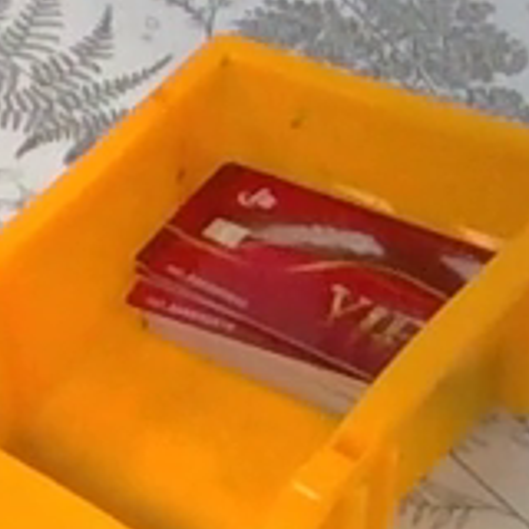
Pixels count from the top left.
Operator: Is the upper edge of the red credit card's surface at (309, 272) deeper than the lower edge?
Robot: Yes
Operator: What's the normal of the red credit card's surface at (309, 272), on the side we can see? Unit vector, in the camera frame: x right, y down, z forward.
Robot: (-0.04, -0.61, -0.79)
